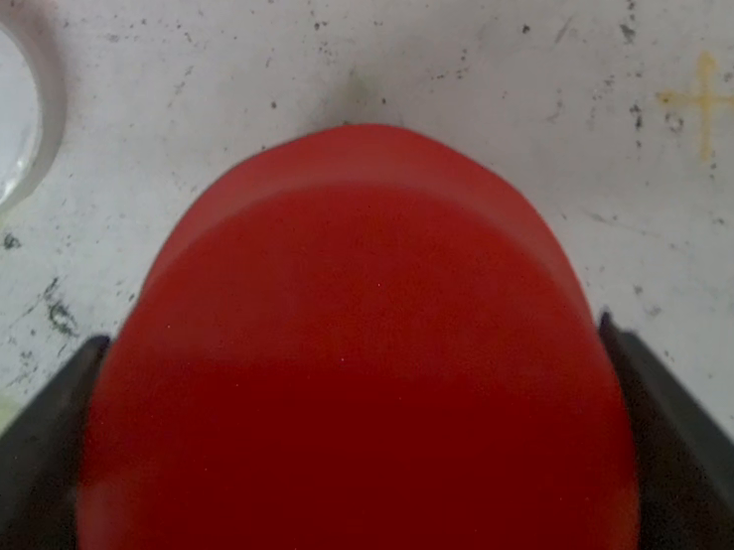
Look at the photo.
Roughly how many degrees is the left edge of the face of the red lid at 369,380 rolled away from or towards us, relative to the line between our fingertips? 4° towards
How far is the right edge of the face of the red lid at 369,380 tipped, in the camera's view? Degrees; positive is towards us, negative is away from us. -4
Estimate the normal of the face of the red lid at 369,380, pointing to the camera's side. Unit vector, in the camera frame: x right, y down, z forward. (0.07, 0.04, -1.00)
